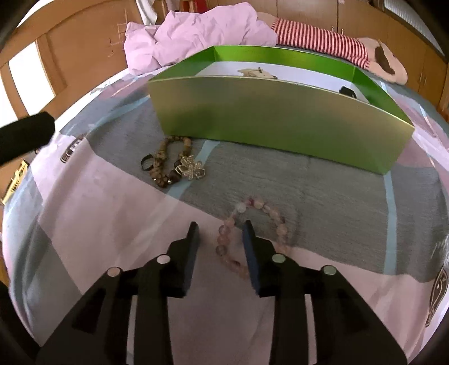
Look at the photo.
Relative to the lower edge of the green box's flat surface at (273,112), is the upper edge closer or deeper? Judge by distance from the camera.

Closer.

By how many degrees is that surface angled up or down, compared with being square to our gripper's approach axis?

42 degrees down.

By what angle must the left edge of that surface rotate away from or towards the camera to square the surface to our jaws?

Turn it 17 degrees towards the camera.

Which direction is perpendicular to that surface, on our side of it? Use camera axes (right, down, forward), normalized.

[-0.29, 0.80, -0.53]

